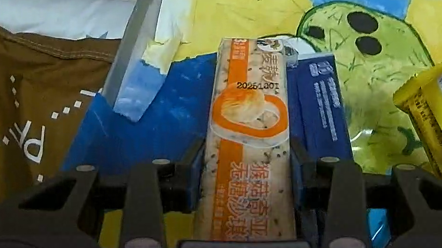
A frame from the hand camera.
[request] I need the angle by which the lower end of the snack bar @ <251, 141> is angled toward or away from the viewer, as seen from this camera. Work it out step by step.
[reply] Ends: lower <244, 243>; upper <257, 39>
Axis, upper to lower (right, down, forward): (-0.11, 0.80, -0.58)
Result: 37° toward the viewer
